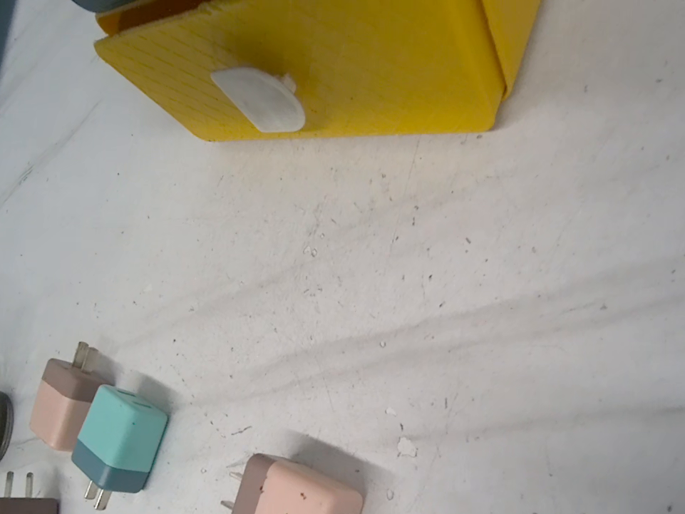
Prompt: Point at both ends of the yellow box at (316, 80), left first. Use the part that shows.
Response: (101, 76) and (524, 83)

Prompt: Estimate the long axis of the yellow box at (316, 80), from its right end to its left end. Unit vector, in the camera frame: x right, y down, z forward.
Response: (-0.88, -0.14, 0.45)

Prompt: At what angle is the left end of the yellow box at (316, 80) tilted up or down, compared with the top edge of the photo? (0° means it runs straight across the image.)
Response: up by 1°

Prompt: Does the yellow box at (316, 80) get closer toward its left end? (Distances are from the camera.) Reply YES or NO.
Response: NO

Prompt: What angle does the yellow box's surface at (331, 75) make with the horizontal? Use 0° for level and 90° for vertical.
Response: 90°

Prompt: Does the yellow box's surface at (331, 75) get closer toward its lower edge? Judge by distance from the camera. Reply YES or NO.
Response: NO

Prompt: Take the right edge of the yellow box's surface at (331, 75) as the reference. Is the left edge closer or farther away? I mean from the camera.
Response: farther away

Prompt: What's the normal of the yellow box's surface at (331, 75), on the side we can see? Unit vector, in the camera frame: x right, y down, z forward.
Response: (-0.30, 0.91, -0.29)

